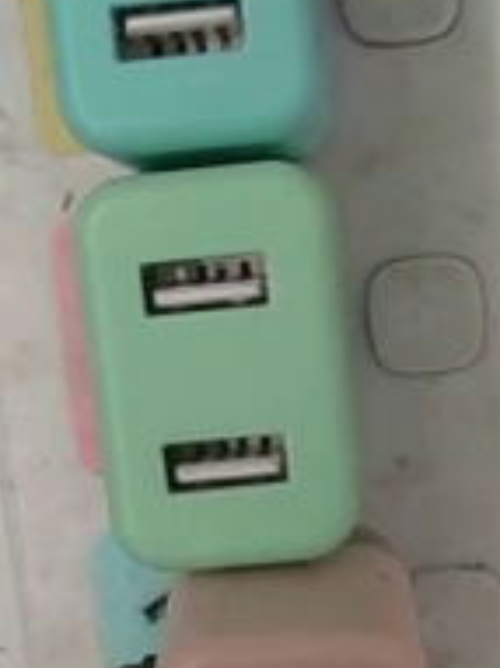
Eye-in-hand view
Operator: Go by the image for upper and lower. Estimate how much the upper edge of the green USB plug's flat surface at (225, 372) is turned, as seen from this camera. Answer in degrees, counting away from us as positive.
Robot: -5
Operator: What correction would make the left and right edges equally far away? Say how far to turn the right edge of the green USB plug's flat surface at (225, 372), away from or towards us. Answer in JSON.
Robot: {"turn": "away", "degrees": 5}
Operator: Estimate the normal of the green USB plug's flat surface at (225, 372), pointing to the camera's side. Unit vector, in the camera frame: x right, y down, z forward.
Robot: x=-0.07, y=0.06, z=-1.00
